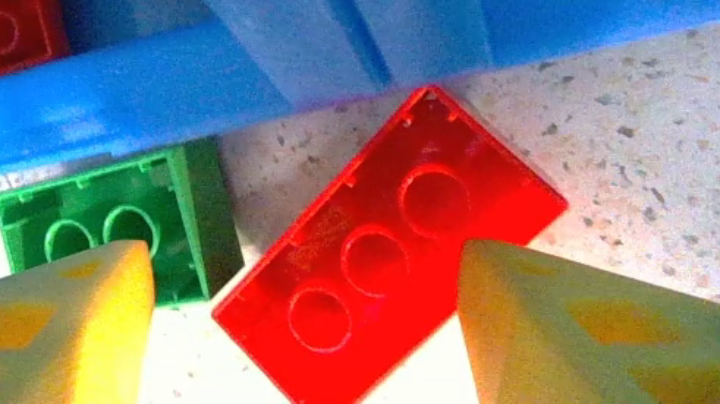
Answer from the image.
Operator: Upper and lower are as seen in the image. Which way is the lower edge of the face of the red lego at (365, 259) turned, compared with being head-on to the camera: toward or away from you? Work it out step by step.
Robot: Normal (right, down, forward): (-0.21, 0.20, -0.96)
Result: Away.
